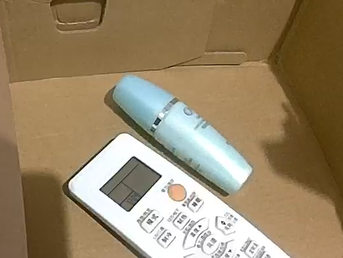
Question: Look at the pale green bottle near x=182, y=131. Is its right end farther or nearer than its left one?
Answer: Nearer

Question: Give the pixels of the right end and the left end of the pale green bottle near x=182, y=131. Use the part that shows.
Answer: x=242, y=186 and x=118, y=80

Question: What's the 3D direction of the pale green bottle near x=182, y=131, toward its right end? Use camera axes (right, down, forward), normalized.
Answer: (0.76, 0.62, -0.21)

